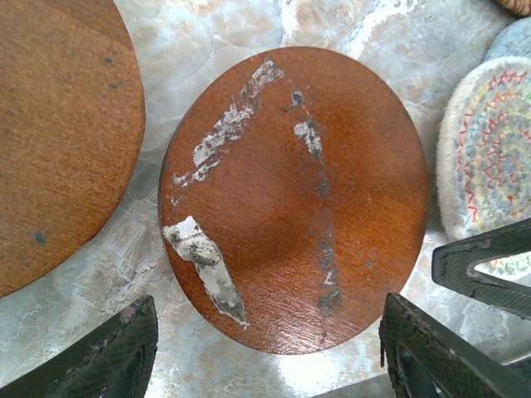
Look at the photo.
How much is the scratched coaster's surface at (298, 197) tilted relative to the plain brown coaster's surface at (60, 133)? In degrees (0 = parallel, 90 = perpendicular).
1°.

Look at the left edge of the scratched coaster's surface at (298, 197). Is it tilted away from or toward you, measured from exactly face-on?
Toward me.

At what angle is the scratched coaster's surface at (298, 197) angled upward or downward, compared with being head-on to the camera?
Downward by 4°.

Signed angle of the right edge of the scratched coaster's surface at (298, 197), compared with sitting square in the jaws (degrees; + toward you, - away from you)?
-25

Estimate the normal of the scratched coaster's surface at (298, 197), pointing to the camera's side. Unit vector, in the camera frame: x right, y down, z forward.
x=0.41, y=0.07, z=-0.91

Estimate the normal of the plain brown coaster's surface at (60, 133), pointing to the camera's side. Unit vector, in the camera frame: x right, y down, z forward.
x=0.41, y=0.08, z=-0.91

